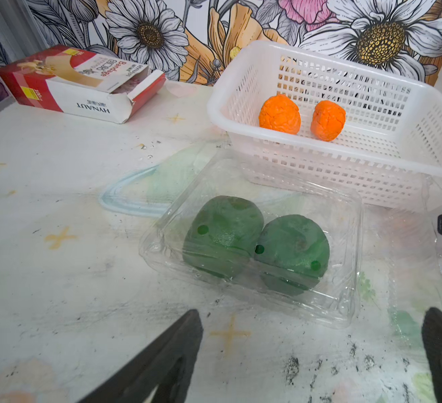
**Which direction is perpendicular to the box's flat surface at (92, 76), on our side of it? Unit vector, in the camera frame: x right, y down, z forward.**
[-0.08, -0.66, -0.75]

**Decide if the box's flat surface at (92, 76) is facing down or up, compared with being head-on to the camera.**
Up

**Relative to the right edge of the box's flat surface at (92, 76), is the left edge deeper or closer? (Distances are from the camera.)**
Deeper

